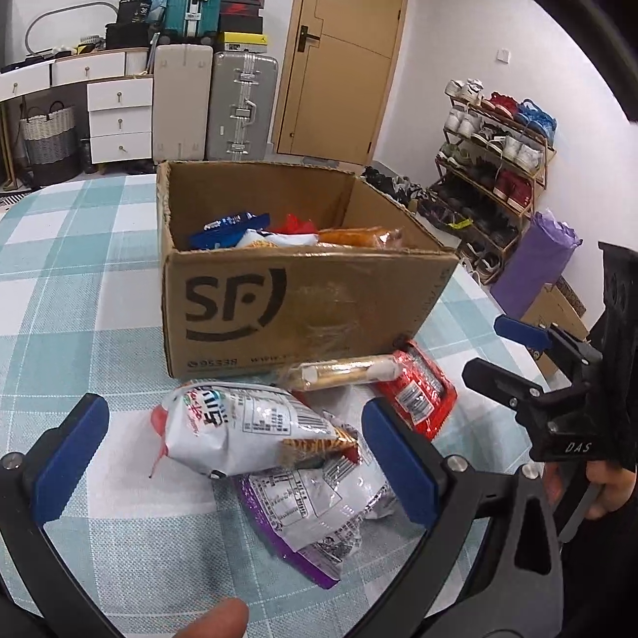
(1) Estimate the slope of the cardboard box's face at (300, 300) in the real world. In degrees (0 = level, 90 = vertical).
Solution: 88°.
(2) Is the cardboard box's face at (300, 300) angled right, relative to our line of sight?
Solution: Yes.
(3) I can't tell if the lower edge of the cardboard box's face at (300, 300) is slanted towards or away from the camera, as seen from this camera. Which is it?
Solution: Away.
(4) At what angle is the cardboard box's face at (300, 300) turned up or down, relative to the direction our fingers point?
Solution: 28° down.
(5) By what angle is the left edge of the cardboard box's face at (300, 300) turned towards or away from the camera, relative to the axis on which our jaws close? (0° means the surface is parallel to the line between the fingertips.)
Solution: 10° towards.
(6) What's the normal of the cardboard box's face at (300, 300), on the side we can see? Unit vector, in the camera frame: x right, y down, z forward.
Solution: x=0.36, y=0.70, z=-0.62
